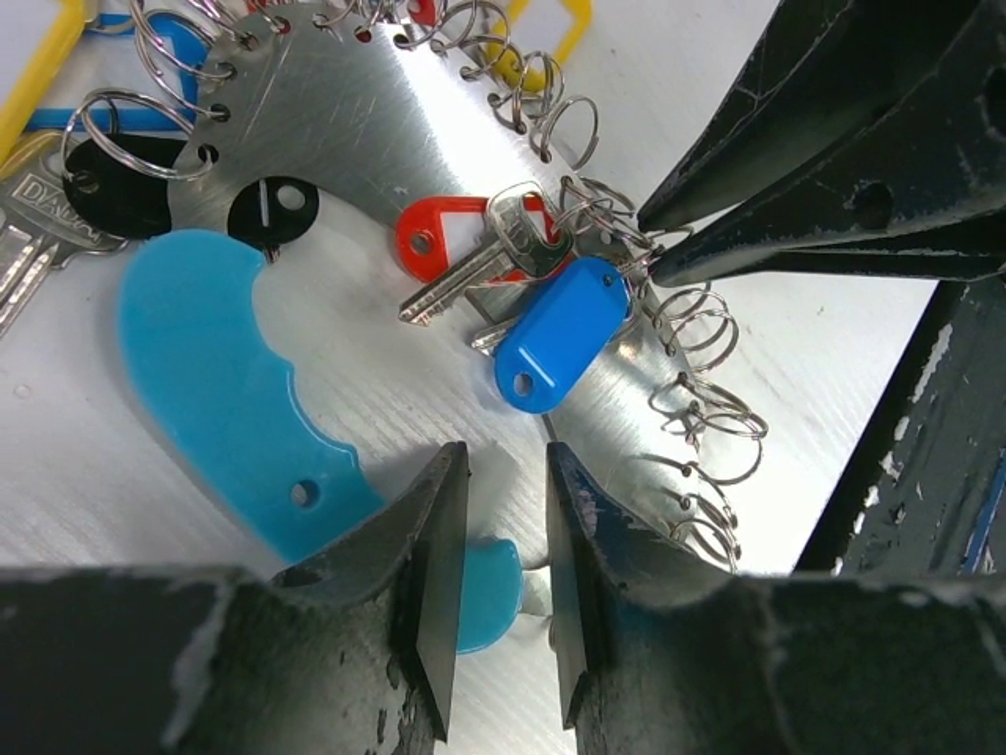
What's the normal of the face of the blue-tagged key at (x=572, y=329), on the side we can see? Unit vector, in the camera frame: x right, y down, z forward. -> x=0.41, y=-0.06, z=-0.91
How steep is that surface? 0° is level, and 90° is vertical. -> 5 degrees
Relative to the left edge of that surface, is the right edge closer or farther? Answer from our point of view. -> farther
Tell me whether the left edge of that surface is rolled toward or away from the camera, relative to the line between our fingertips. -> toward the camera
